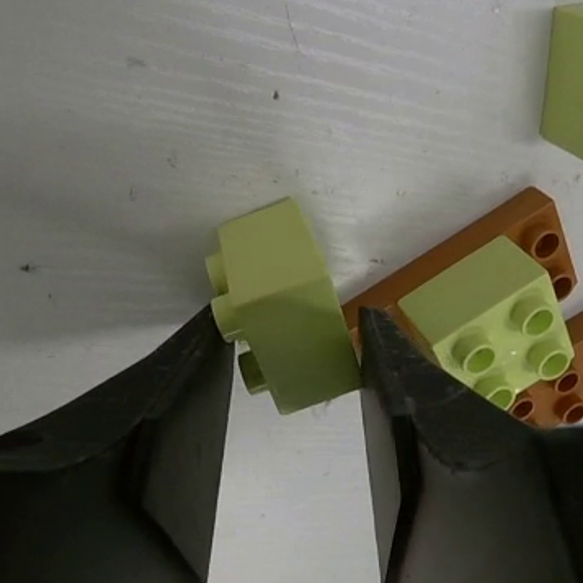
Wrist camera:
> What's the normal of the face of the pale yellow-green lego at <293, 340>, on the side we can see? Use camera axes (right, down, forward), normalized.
(0.12, 0.50, -0.86)
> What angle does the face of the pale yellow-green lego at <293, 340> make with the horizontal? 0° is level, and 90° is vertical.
10 deg.
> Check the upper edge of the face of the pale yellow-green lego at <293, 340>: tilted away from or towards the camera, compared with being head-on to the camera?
Towards.
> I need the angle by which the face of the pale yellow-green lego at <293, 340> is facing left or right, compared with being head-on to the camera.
9 deg right.
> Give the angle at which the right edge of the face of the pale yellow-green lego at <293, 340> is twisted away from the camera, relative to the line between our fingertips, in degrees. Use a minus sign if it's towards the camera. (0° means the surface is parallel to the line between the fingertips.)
9
